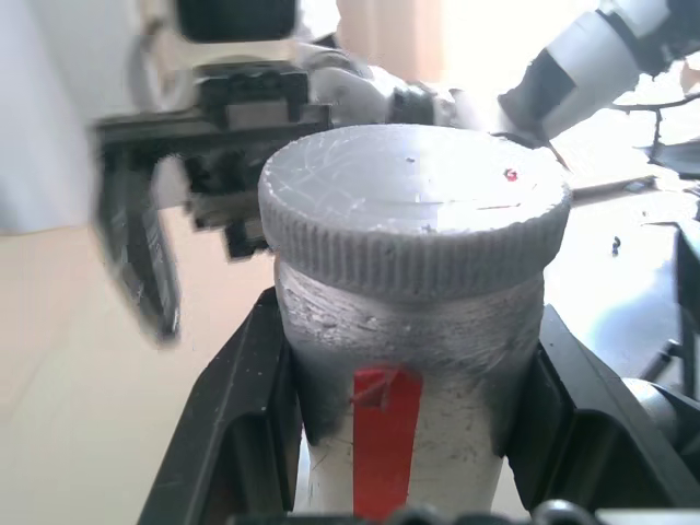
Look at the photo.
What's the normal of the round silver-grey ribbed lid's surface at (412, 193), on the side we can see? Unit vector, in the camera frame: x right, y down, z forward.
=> x=0.01, y=-0.82, z=-0.58
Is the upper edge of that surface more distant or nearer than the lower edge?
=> More distant.
